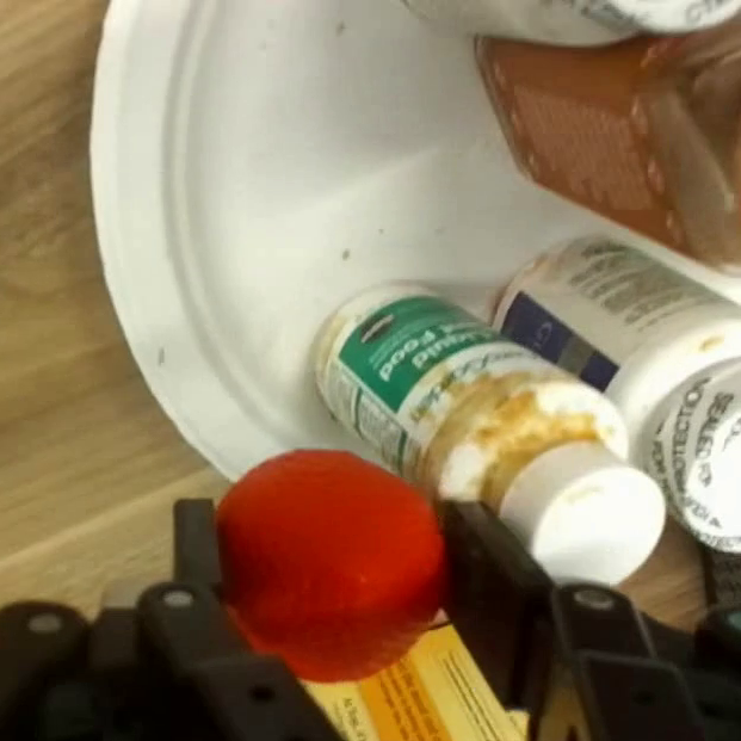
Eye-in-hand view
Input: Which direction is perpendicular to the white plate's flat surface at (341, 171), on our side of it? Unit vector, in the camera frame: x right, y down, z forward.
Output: x=0.36, y=0.41, z=-0.84
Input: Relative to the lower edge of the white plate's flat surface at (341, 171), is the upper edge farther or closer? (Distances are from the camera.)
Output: closer
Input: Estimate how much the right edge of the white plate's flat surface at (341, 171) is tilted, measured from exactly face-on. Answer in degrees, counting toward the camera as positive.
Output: -20
